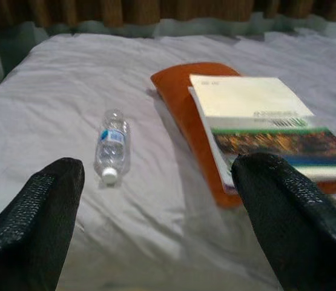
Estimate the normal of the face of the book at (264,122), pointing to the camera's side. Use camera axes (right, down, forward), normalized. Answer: [0.09, -0.74, -0.66]
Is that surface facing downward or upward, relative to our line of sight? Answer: up
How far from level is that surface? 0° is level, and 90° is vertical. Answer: 3°
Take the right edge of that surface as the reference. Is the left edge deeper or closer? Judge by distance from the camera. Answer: closer
